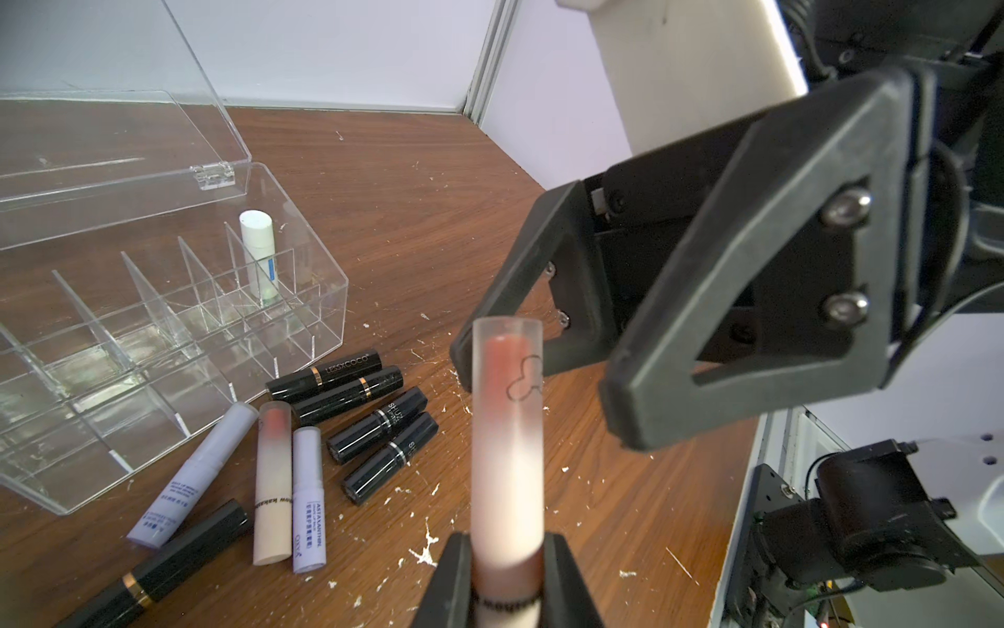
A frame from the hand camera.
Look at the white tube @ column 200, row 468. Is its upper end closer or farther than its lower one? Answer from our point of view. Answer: Farther
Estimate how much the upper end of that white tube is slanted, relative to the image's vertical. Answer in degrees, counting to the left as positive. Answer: -37
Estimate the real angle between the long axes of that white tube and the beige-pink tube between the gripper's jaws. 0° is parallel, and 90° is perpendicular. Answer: 37°
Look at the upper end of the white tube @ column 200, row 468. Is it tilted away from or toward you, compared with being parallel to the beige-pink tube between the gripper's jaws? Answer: Away from me
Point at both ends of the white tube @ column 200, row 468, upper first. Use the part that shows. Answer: column 248, row 405 and column 142, row 545
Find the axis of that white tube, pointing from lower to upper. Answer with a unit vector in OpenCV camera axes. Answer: [0.16, -0.64, 0.75]
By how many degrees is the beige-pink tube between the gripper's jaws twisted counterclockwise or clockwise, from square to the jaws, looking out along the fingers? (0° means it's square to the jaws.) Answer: 0°
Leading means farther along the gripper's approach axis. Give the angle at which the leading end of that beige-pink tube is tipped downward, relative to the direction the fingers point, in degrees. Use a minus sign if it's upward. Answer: -53
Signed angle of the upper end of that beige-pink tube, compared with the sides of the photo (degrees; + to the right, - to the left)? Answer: -1
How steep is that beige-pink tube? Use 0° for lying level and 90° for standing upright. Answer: 27°
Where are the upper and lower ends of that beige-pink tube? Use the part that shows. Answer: column 504, row 317 and column 507, row 627
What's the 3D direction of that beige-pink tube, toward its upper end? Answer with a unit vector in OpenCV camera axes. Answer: [-0.01, -0.97, 0.24]
